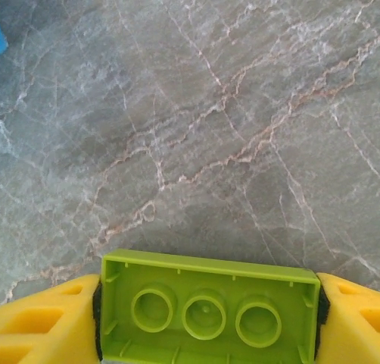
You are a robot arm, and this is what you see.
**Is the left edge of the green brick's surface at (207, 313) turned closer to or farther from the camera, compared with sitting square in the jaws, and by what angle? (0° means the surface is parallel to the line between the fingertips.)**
7° farther from the camera

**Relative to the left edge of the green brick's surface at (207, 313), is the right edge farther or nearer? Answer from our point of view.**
Nearer

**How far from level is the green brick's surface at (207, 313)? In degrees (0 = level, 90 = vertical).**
1°

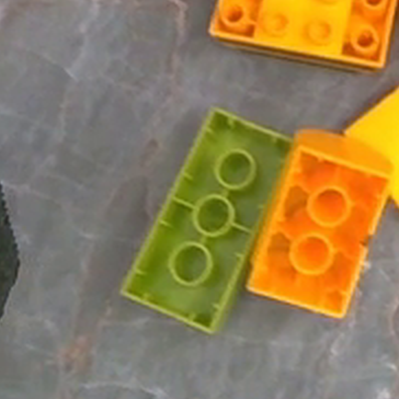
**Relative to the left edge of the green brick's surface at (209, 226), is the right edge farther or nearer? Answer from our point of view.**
Nearer

